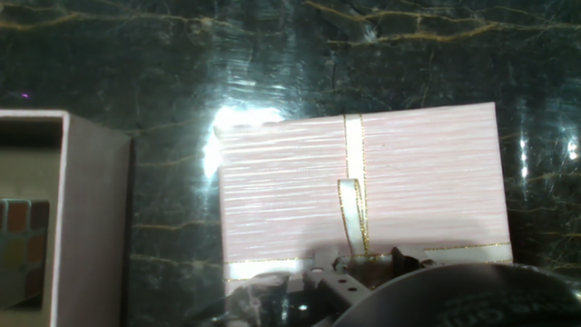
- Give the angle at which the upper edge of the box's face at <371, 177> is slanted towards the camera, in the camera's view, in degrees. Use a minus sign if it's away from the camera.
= -4
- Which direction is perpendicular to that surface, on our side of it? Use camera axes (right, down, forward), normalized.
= [-0.04, -0.10, -0.99]
